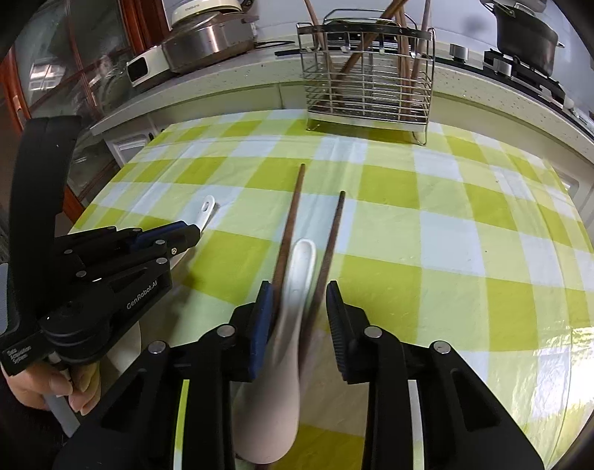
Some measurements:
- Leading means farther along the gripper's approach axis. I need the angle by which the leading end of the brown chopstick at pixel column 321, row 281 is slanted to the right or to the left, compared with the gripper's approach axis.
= To the right by 20°.
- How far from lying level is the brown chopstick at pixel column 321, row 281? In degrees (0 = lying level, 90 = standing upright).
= 0°.
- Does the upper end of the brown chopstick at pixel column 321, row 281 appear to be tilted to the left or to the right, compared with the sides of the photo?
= To the right.
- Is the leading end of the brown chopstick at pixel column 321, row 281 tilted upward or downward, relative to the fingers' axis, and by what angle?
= Upward by 38°.
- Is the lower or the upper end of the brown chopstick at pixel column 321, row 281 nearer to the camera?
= The lower end.
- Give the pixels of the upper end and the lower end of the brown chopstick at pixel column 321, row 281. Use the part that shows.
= column 343, row 191 and column 295, row 369
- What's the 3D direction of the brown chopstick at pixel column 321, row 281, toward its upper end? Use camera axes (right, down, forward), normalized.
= x=0.28, y=-0.77, z=0.58
